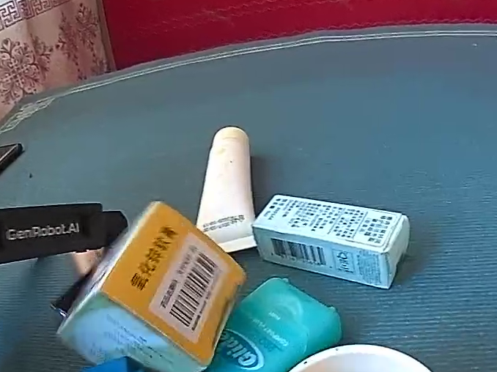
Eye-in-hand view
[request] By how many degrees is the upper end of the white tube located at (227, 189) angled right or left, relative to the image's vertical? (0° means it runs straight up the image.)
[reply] 2° right
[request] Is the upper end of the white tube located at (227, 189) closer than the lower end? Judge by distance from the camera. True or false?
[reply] false
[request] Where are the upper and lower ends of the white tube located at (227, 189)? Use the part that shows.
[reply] (231, 127) and (226, 252)
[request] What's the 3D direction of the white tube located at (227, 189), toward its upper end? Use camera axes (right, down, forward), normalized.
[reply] [-0.01, -0.65, 0.76]
